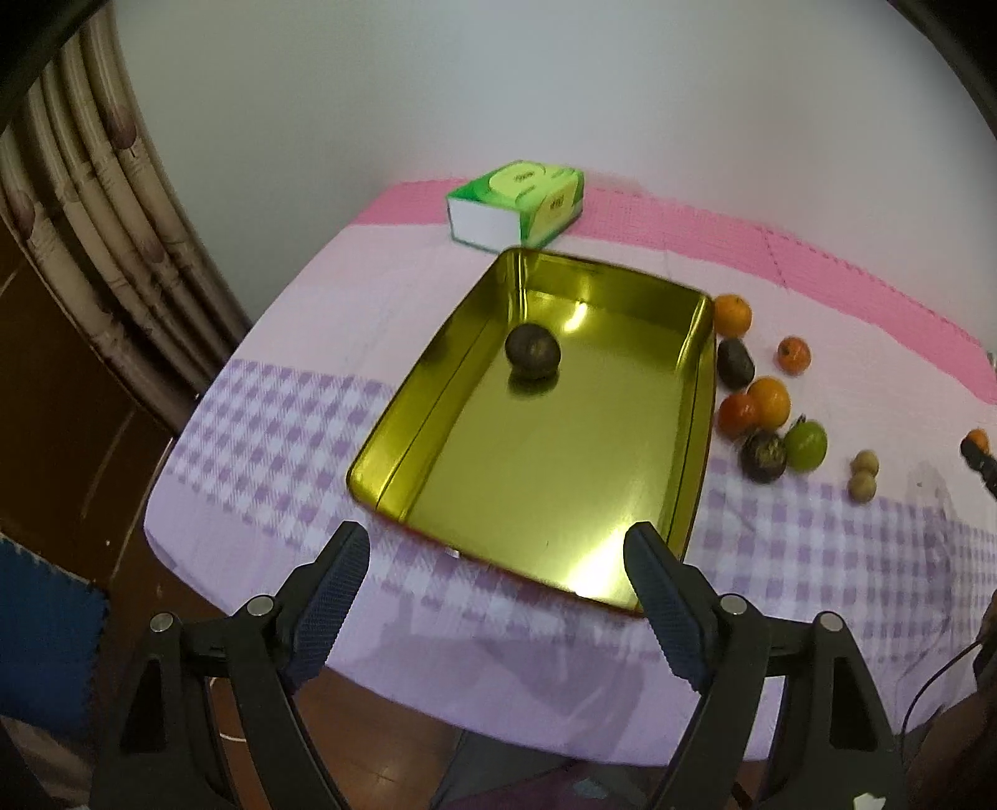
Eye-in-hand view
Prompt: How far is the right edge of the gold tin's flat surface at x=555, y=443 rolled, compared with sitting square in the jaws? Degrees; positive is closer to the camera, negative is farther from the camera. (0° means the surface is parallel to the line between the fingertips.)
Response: 6

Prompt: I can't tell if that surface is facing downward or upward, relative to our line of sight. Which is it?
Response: Upward

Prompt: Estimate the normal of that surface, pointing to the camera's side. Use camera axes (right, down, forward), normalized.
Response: x=-0.08, y=-0.57, z=-0.82

